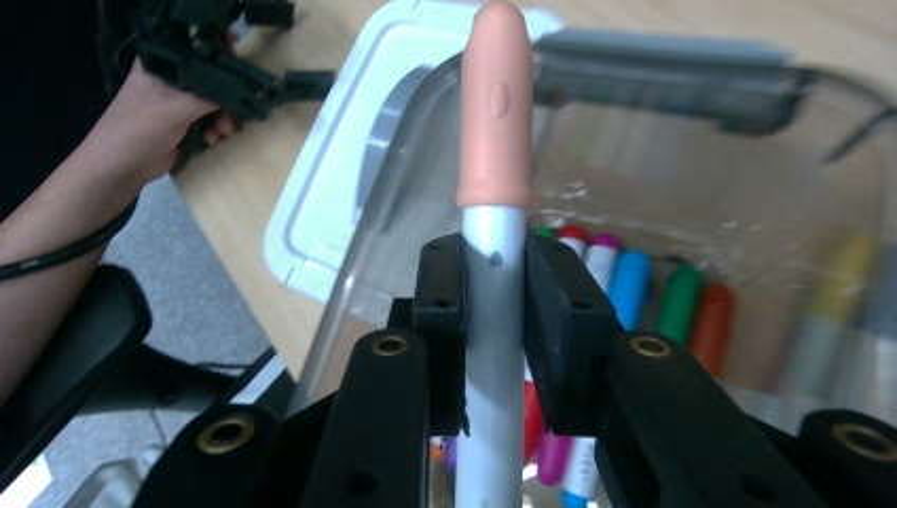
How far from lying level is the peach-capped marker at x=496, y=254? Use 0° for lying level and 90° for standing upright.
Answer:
10°
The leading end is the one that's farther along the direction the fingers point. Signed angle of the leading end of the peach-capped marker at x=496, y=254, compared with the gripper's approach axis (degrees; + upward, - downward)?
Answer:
68
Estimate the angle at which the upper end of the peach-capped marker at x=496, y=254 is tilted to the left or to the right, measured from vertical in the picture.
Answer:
1° right
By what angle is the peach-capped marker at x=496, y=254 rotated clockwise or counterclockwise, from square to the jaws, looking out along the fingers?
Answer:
1° CW
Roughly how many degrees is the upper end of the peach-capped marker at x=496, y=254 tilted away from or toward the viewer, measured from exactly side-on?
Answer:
6° away
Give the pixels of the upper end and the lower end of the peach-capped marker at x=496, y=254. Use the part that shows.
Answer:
x=499, y=2 and x=493, y=507
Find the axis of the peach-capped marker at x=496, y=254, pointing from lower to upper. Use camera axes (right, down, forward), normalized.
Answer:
(0.02, -1.00, 0.08)
